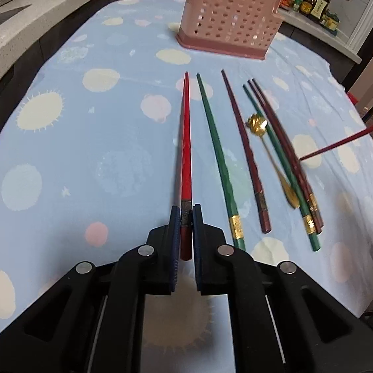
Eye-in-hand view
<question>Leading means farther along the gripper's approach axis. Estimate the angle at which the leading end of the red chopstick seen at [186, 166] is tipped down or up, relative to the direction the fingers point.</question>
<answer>up by 31 degrees</answer>
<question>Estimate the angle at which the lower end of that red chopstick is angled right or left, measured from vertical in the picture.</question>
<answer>0 degrees</answer>
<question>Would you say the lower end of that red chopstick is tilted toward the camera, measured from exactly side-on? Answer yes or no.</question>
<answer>yes</answer>
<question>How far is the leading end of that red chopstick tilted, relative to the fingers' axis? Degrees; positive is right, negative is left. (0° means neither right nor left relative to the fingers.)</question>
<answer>0</answer>
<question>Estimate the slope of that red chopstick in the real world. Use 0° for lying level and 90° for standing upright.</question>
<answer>11 degrees</answer>
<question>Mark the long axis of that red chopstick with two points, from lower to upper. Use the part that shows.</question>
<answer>[186, 260] and [186, 72]</answer>
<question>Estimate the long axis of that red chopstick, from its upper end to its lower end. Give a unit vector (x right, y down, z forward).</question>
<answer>x=0.00, y=0.81, z=-0.59</answer>
